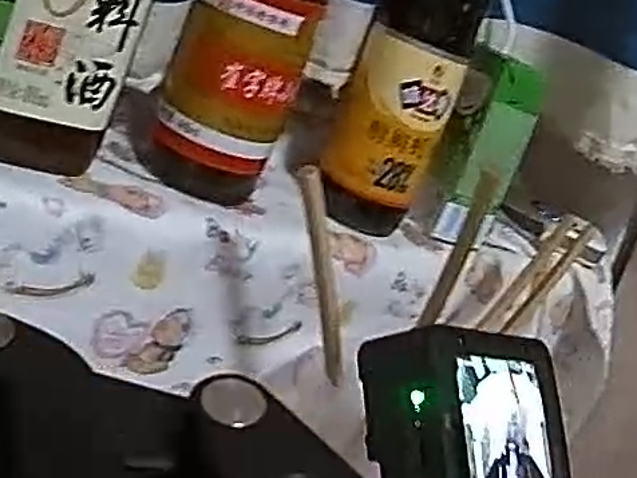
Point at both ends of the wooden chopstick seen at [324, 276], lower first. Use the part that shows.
[337, 386] and [306, 166]
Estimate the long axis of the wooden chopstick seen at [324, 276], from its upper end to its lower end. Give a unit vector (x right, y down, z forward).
(0.16, 0.77, 0.62)
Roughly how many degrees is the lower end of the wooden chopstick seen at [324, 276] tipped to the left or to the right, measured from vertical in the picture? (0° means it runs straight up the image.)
Right by 8°
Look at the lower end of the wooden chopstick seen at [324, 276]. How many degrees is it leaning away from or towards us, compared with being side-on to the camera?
Away by 42°
